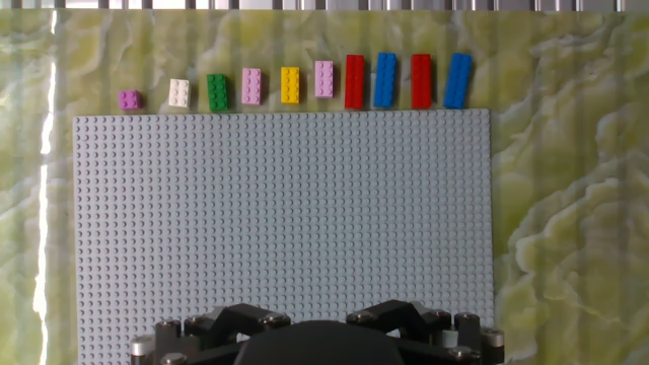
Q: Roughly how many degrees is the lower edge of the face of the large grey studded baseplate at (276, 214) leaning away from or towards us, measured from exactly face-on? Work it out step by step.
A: Normal (right, down, forward): x=0.02, y=0.00, z=-1.00
Result: Away by 4°.
